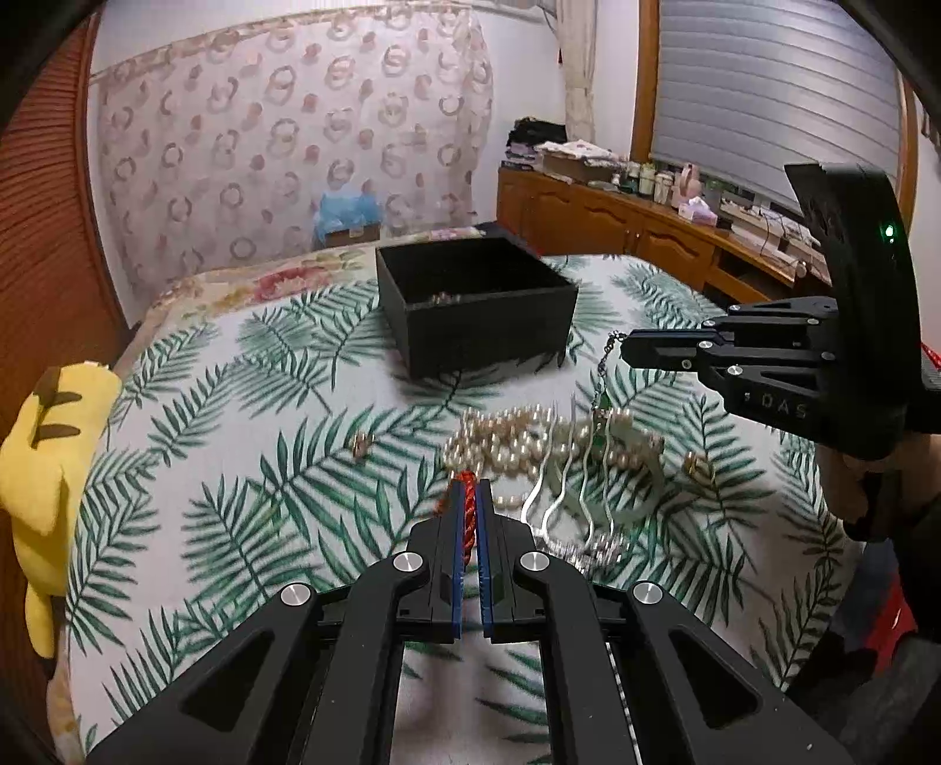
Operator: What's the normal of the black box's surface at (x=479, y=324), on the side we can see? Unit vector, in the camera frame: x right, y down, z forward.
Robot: x=0.36, y=0.62, z=-0.69
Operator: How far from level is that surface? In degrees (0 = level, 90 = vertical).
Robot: 89 deg.
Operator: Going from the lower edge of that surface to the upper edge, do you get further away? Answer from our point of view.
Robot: No.
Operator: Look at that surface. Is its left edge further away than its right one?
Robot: No.
